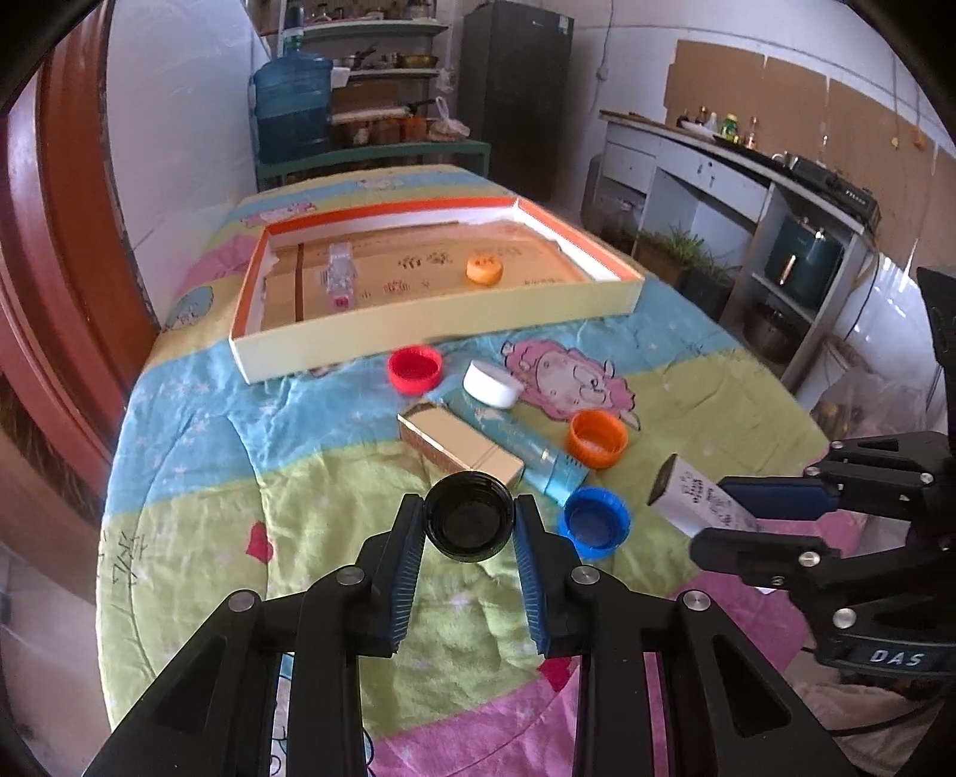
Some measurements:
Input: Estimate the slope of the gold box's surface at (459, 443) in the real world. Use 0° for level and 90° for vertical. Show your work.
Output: Normal (right, down, forward): [0.06, -0.68, -0.73]
Up: [0.08, -0.72, -0.69]
Result: 3°.
